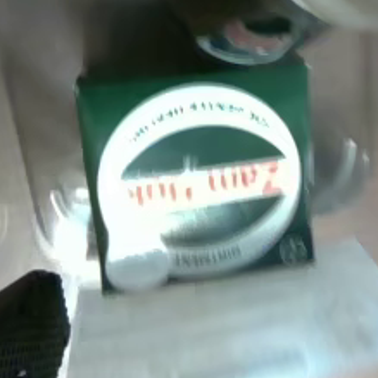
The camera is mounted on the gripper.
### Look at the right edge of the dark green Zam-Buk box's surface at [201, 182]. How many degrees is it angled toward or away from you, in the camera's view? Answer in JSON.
{"direction": "away", "degrees": 8}

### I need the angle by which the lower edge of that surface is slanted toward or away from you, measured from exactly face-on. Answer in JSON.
{"direction": "away", "degrees": 21}

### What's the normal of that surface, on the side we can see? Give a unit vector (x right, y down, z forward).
x=0.12, y=0.36, z=-0.92

